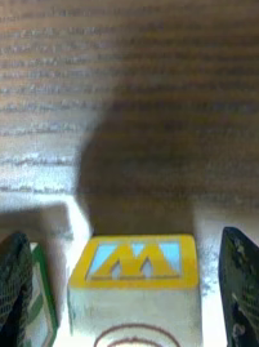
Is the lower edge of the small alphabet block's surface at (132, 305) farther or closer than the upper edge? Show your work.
Normal (right, down, forward): [-0.08, 0.15, -0.99]
Result: Farther

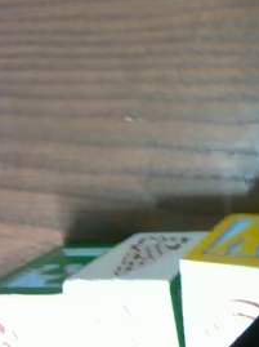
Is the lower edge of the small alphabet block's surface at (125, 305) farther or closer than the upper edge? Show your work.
Normal (right, down, forward): [-0.58, 0.22, -0.78]
Result: Farther

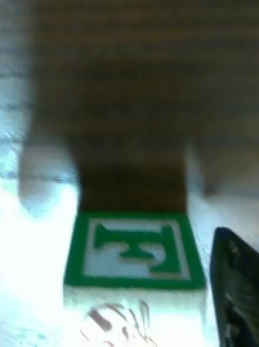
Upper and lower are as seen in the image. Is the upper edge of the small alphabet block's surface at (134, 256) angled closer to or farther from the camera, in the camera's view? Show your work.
Normal (right, down, forward): [0.02, -0.89, -0.45]
Result: Farther

